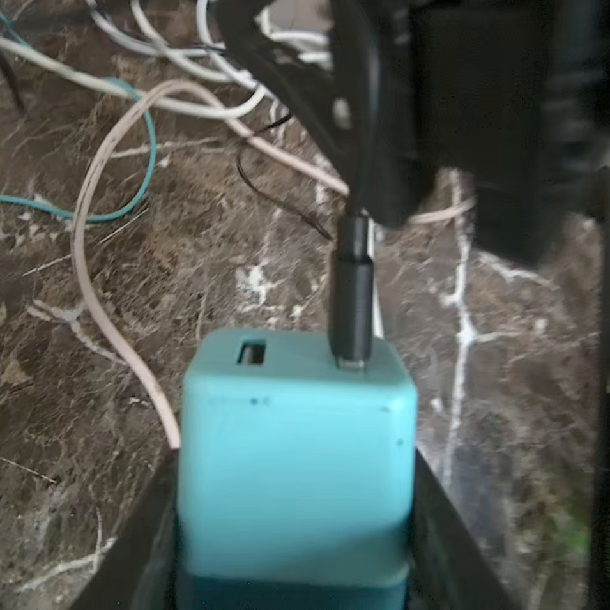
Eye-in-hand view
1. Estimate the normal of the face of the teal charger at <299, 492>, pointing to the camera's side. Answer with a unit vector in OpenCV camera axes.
[0.04, 0.25, -0.97]
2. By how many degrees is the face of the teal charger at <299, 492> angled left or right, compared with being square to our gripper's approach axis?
1° left
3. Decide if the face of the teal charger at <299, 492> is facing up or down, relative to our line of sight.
Down
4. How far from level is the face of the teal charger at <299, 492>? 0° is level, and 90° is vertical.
35°
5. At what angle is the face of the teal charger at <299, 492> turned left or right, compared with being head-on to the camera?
1° right
